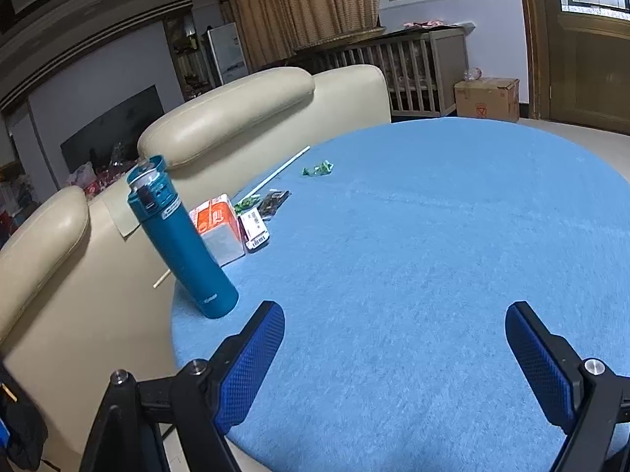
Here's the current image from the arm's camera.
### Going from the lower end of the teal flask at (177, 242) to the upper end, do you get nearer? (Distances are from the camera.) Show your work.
Ends: upper (136, 165); lower (227, 314)
Axis, lower to upper (right, down, forward): [-0.33, -0.78, -0.53]
Result: yes

